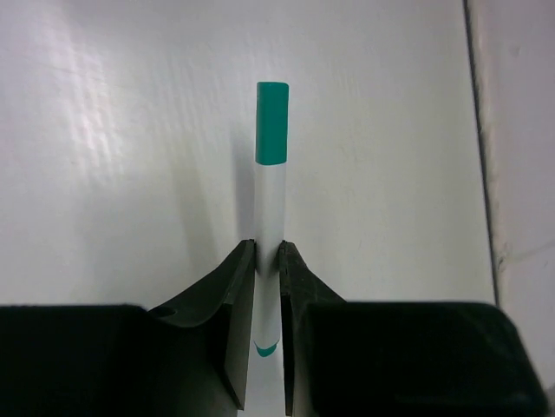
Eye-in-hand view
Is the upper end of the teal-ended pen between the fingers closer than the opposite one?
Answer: Yes.
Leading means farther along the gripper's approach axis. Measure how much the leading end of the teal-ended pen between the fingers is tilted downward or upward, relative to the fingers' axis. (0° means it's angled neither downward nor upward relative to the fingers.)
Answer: 62 degrees upward.
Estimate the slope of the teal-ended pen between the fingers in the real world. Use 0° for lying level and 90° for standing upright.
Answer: 20 degrees.
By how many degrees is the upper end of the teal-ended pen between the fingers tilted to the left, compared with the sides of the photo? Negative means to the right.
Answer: -1
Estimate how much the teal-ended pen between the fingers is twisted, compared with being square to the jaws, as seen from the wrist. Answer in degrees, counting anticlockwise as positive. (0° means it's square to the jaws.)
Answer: -3
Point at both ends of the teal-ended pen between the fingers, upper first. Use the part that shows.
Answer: column 272, row 82 and column 265, row 356
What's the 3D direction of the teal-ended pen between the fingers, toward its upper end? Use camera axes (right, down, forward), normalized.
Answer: [0.03, -0.93, -0.37]
